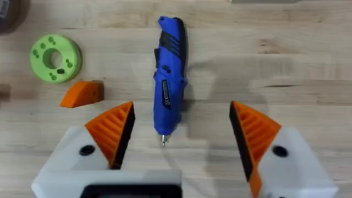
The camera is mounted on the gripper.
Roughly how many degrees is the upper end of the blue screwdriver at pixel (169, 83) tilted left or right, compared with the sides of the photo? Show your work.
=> Ends: upper (174, 17); lower (164, 146)
Result: Right by 5°.
